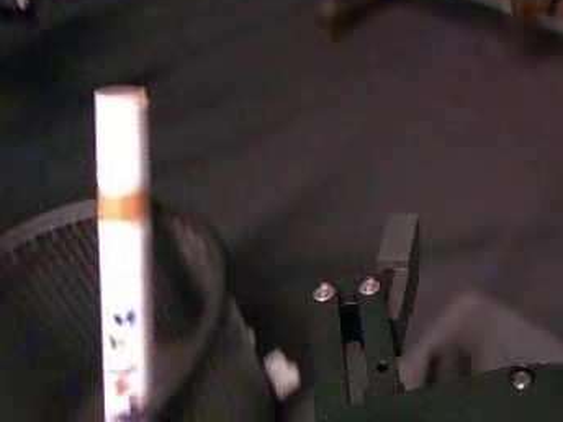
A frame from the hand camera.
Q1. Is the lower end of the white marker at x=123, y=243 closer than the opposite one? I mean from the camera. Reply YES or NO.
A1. NO

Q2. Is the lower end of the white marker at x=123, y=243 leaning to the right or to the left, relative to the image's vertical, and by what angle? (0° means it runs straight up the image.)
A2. To the right by 1 deg

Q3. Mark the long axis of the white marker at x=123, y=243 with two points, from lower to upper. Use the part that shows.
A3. x=127, y=418 and x=120, y=86

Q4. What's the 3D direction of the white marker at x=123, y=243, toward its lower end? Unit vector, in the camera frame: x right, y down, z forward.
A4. x=0.04, y=0.94, z=0.33

